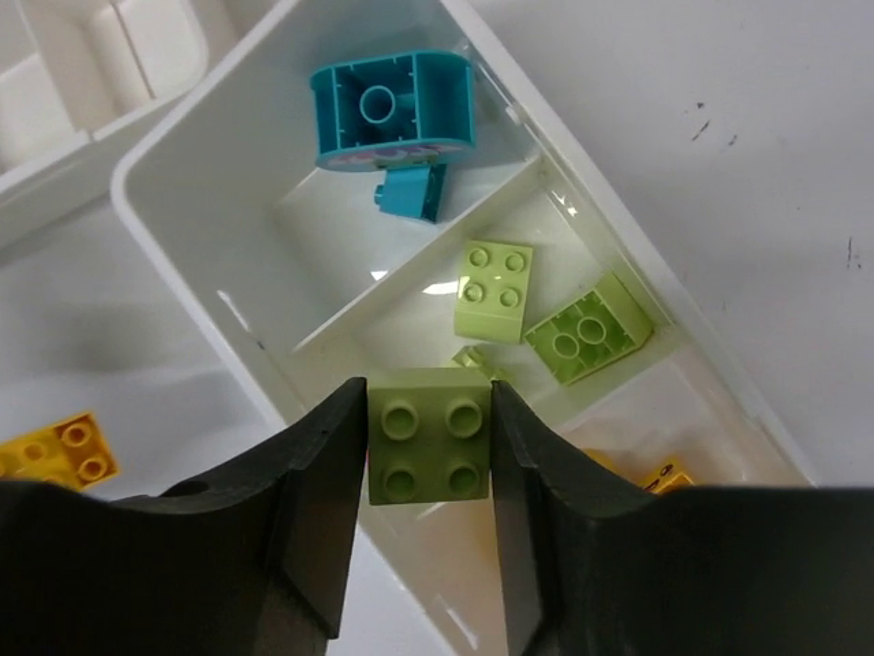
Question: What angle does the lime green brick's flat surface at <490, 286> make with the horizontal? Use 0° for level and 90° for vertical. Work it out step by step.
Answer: Normal (right, down, forward): x=-0.20, y=0.13, z=-0.97
Up: x=-0.20, y=0.14, z=-0.97
Result: 1 deg

